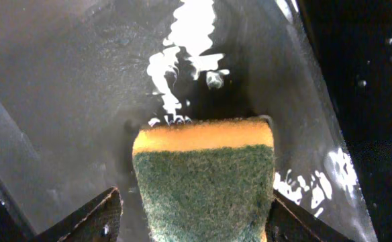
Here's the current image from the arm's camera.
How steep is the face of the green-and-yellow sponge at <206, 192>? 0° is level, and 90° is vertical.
2°
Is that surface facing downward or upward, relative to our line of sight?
Downward
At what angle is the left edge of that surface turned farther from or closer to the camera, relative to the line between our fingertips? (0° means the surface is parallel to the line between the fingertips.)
4° farther from the camera
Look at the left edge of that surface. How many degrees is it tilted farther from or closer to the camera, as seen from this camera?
1° farther from the camera
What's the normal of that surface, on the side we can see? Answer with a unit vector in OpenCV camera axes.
[-0.05, 0.20, -0.98]
